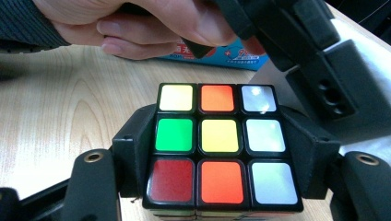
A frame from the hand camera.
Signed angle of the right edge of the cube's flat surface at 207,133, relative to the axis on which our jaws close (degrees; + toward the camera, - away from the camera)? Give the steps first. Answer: Normal (right, down, forward): (0.01, -0.54, -0.84)
Line between the fingertips: (1.00, 0.01, 0.01)
Result: 0
